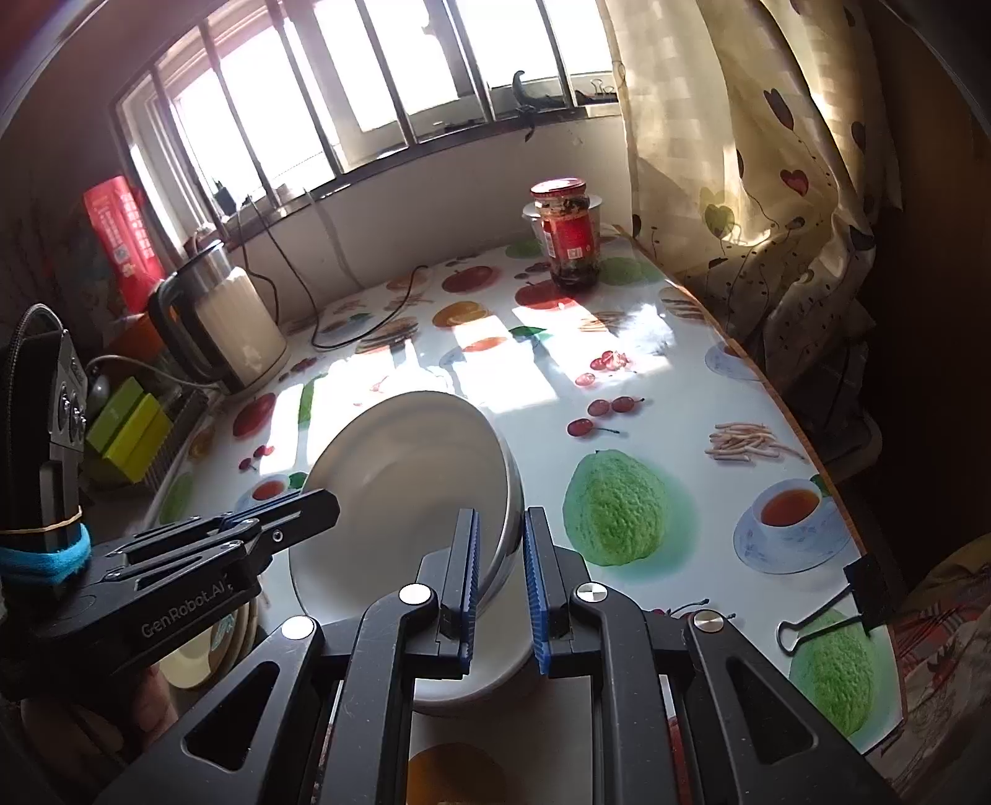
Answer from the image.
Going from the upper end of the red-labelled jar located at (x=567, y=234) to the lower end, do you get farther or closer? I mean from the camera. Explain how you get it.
Ends: lower (x=577, y=290); upper (x=555, y=178)
Axis, upper to lower (right, down, forward): x=0.26, y=0.71, z=0.65
Result: farther
